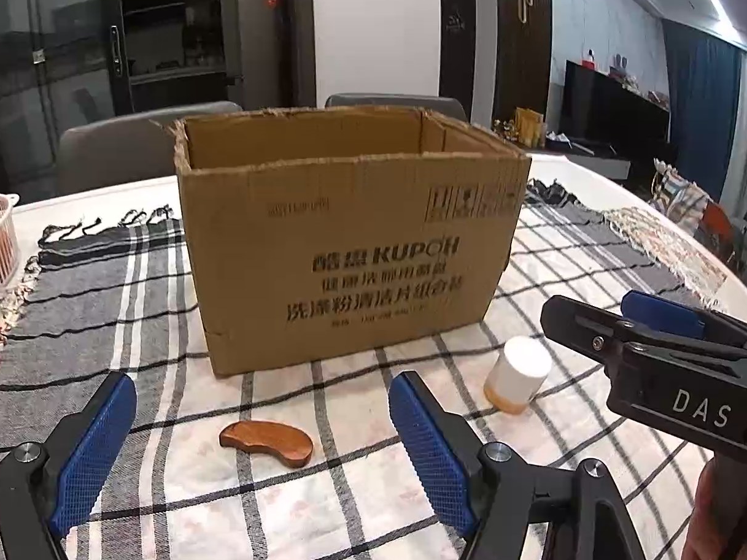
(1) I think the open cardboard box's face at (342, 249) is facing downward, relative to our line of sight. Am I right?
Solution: yes
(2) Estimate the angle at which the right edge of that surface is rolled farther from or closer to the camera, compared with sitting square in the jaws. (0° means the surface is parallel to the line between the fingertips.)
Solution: farther from the camera by 10 deg
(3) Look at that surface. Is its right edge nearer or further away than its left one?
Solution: further away
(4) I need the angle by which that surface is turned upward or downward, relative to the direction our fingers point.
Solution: downward by 20 deg
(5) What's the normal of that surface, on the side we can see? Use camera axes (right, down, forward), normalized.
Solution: x=0.40, y=0.58, z=-0.71
